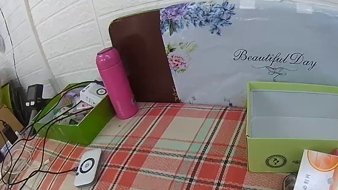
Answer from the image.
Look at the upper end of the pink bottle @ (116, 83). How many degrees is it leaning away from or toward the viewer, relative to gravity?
Away from the viewer by 5 degrees.
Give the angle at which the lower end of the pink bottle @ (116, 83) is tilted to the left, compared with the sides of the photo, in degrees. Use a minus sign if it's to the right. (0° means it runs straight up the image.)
-21
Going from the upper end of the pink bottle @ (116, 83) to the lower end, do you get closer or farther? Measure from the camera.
Farther.
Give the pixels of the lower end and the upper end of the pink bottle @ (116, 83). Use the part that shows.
(130, 117) and (104, 48)
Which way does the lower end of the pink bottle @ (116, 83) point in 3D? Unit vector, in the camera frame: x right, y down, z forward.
x=0.27, y=0.87, z=0.42
